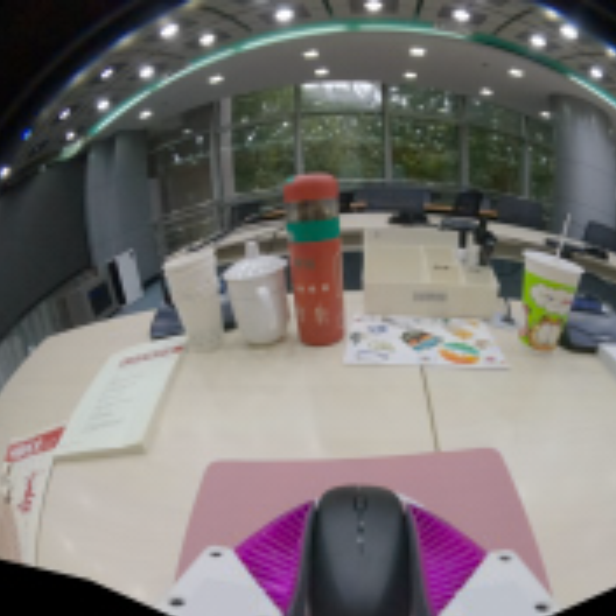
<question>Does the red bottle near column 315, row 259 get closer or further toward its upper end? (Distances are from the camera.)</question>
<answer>closer</answer>
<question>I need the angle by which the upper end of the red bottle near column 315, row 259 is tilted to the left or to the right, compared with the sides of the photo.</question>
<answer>4° left</answer>
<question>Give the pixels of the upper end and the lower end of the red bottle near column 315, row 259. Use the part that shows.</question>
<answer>column 310, row 175 and column 321, row 345</answer>
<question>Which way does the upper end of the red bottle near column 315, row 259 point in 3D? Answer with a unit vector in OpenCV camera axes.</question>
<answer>(-0.10, -0.94, -0.32)</answer>
